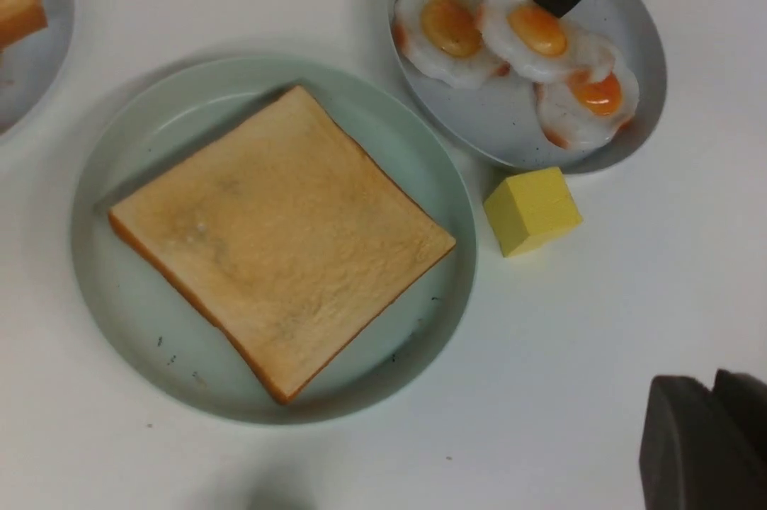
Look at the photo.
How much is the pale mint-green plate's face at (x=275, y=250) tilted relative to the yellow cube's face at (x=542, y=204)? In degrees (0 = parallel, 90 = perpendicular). 3 deg
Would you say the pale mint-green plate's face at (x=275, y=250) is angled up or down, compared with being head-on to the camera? up
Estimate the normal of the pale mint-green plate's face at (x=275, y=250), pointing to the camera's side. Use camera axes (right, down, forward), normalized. [0.23, -0.32, -0.92]
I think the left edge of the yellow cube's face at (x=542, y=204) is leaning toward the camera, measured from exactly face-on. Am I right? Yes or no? yes
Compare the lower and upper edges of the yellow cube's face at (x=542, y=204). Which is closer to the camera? lower
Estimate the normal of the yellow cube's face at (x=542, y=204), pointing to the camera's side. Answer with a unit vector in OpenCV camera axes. [0.18, -0.32, -0.93]
